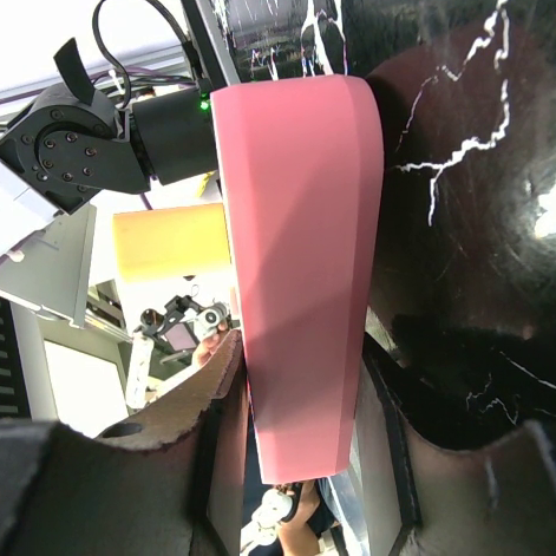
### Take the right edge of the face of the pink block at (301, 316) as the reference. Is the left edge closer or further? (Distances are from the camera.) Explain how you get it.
Normal (right, down, forward): x=0.09, y=0.65, z=-0.76
Result: closer

